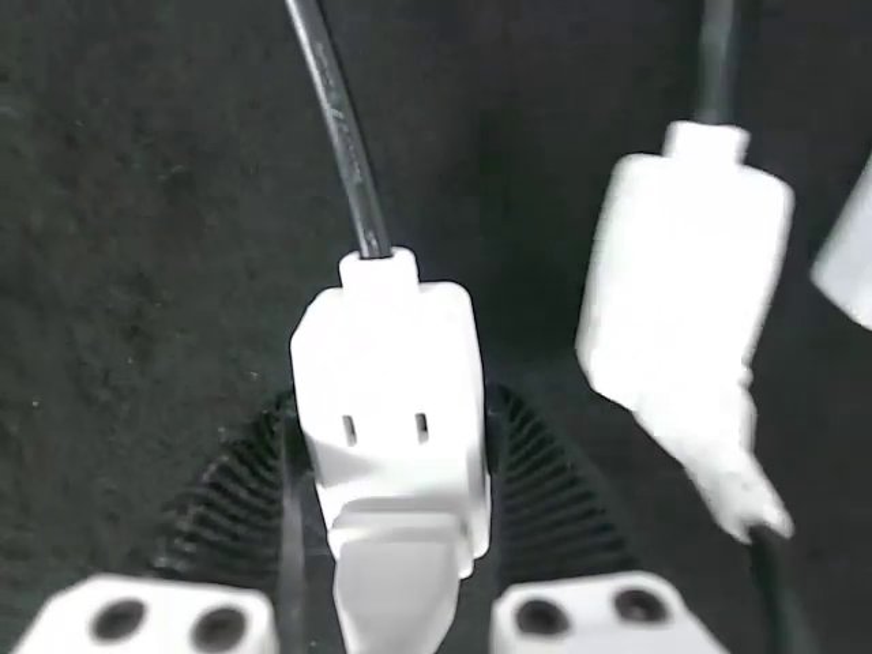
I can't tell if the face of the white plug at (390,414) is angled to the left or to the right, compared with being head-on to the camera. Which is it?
To the left.
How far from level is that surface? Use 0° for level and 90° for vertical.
5 deg.
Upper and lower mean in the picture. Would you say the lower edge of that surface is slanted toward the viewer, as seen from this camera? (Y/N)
N
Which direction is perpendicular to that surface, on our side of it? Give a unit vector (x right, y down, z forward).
x=-0.11, y=0.38, z=-0.92
